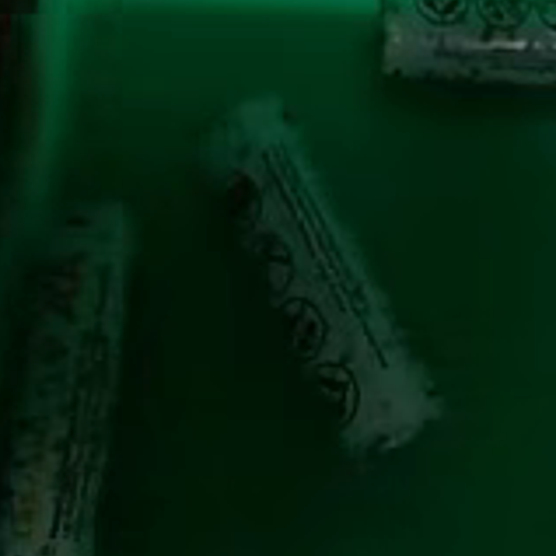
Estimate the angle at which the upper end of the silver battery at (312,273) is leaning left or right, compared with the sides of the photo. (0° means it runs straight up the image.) Left by 27°
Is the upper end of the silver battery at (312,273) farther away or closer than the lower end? Farther away
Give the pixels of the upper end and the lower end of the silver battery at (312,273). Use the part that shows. (230,113) and (400,446)
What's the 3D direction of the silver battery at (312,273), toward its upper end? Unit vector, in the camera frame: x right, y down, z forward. x=-0.45, y=-0.85, z=0.27
